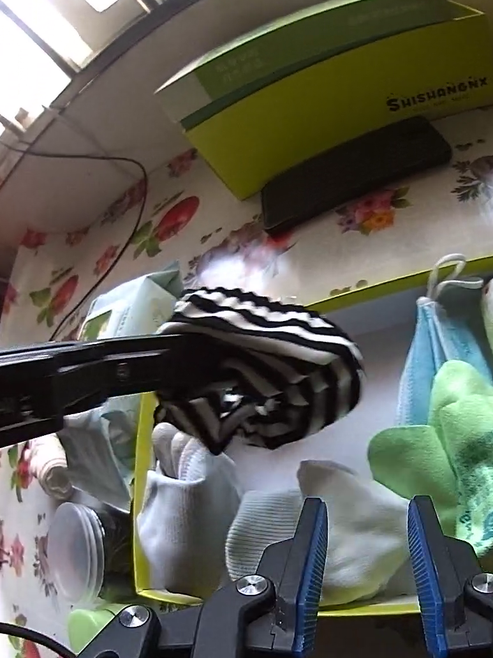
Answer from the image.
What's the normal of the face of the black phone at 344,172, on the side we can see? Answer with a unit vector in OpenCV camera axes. (-0.59, -0.45, -0.67)
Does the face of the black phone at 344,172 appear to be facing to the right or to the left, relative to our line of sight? Left.
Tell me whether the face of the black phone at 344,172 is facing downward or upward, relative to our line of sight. Up.
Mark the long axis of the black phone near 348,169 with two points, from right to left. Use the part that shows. 443,132 and 257,216
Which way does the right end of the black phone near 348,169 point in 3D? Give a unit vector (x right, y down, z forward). (0.81, -0.42, -0.42)
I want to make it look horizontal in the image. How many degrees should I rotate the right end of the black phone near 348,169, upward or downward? Turn it down by 24 degrees.
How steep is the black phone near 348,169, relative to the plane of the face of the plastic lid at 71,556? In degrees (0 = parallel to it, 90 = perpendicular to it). 1 degree.
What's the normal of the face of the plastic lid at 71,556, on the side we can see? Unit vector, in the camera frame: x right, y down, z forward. (-0.60, -0.41, -0.69)
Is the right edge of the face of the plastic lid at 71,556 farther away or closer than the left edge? Closer.
